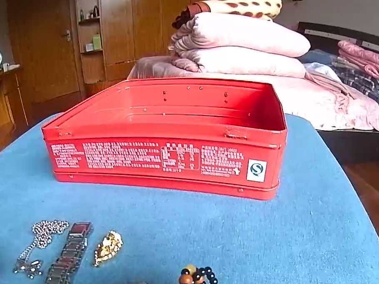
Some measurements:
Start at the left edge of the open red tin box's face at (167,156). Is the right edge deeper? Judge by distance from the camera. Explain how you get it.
Normal (right, down, forward): [-0.22, 0.38, -0.90]
Result: no
